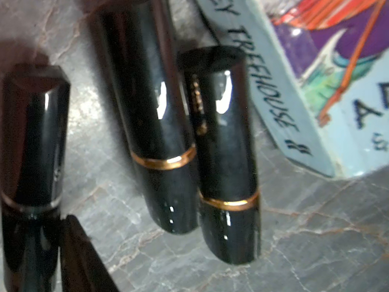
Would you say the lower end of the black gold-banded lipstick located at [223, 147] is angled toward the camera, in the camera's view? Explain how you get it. Ends: lower [240, 266]; upper [209, 47]
Axis, upper to lower (right, down, forward): x=0.09, y=0.79, z=0.61
Result: no
